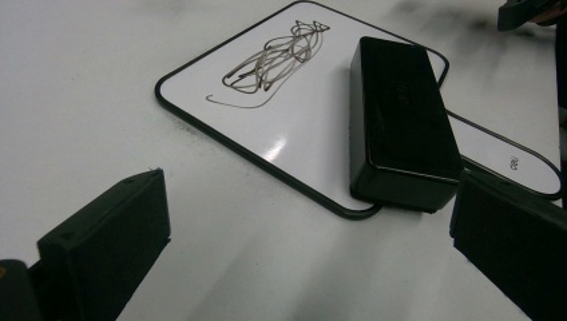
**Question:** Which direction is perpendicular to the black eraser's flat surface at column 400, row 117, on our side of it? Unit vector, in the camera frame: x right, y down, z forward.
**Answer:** (0.12, -0.62, -0.78)

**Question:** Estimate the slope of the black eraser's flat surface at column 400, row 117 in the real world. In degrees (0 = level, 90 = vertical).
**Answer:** 0 degrees

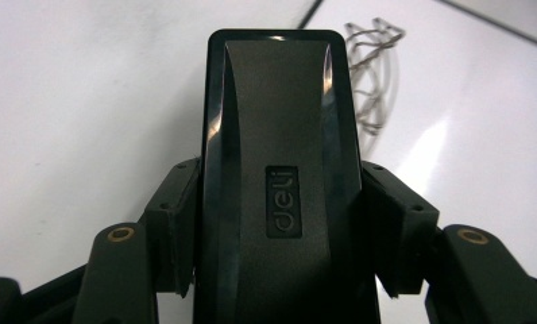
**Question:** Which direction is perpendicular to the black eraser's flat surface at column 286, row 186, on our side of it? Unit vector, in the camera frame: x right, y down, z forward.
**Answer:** (0.09, -0.33, -0.94)

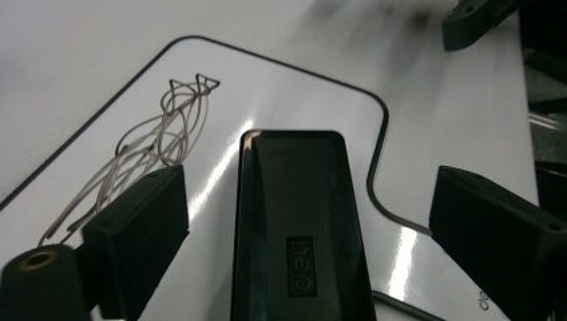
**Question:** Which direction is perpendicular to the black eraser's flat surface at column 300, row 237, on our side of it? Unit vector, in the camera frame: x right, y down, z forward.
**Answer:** (0.06, -0.53, -0.84)

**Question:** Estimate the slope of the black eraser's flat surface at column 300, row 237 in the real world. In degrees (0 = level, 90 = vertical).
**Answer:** 1 degree

